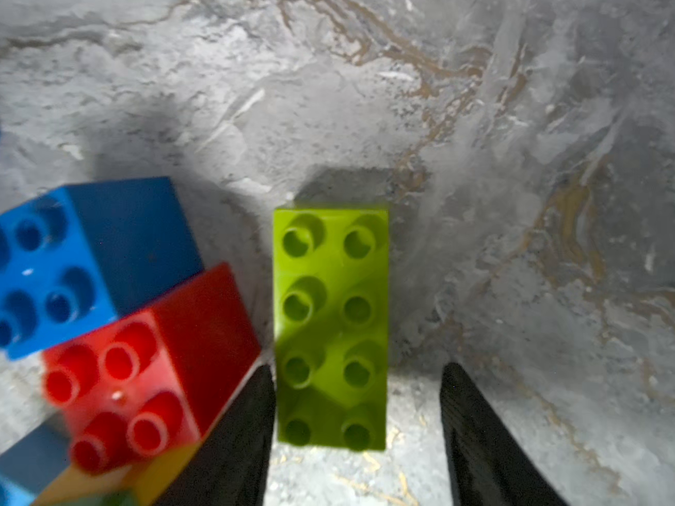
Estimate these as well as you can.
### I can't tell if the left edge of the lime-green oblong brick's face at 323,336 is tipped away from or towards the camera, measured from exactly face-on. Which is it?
Away

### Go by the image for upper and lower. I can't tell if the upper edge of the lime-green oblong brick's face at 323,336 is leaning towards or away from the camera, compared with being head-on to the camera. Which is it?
Towards

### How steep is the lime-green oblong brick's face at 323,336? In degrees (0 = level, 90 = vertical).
2°

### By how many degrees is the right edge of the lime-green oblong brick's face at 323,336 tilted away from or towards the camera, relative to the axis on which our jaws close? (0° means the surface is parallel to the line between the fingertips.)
4° towards

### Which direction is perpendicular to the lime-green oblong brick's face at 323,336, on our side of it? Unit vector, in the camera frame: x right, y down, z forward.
x=-0.15, y=0.21, z=-0.97

